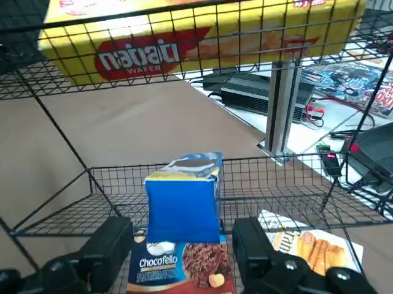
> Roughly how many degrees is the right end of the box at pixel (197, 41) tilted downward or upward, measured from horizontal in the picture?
Upward by 8 deg
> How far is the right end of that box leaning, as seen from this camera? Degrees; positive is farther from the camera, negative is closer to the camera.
-6
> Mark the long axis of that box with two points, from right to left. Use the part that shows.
(362, 19) and (44, 62)
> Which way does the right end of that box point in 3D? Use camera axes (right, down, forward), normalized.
[0.99, -0.08, -0.12]
